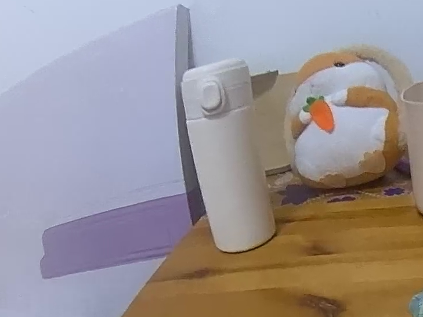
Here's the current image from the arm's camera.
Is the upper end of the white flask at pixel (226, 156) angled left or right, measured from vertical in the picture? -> Left.
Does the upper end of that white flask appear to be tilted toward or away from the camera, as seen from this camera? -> Toward.
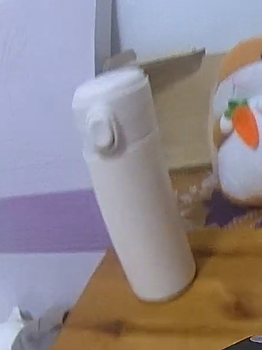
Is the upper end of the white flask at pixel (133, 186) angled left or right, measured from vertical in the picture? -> Left.
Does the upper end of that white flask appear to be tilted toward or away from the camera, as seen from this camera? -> Toward.
